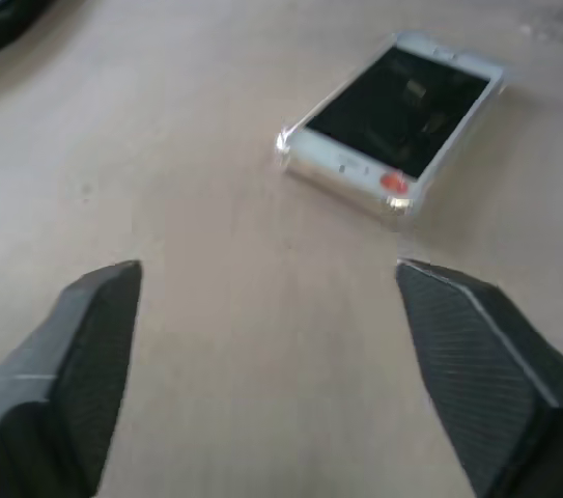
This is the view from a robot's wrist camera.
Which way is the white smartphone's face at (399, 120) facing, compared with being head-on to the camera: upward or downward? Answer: Up.
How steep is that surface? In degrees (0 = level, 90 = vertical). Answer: 2°.
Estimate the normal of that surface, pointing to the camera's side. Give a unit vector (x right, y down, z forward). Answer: (0.10, -0.56, -0.82)
